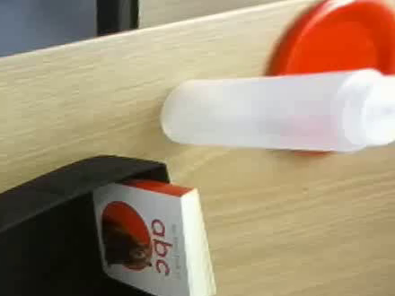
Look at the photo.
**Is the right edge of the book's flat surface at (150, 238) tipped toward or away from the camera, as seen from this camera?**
toward the camera

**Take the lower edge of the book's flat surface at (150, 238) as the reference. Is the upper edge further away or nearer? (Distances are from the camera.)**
nearer

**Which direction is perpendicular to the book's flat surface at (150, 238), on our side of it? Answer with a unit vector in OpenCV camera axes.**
[-0.73, 0.30, -0.61]

